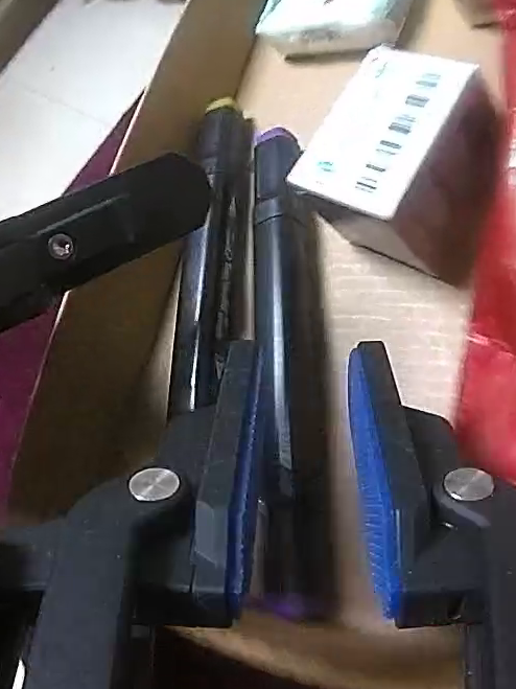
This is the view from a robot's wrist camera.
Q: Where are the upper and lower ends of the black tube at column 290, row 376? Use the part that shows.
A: column 272, row 130 and column 311, row 618
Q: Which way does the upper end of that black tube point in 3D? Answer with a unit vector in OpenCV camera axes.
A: [-0.05, -0.93, 0.37]
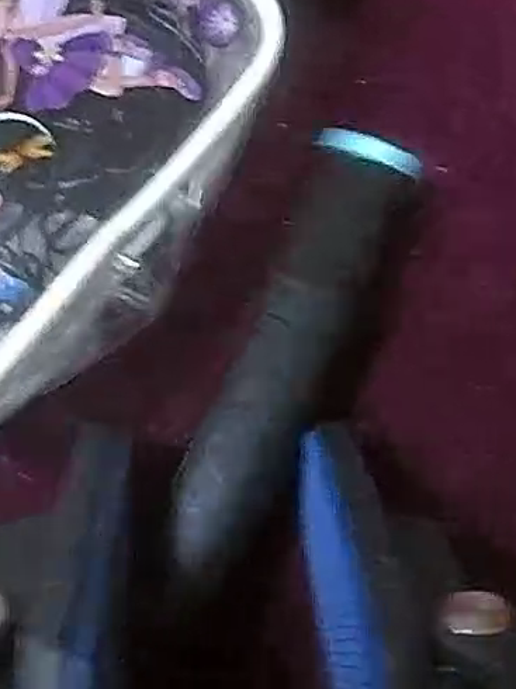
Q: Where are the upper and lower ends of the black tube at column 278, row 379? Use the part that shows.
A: column 377, row 138 and column 172, row 615
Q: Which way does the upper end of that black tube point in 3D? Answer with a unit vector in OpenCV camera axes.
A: [0.39, -0.88, 0.27]
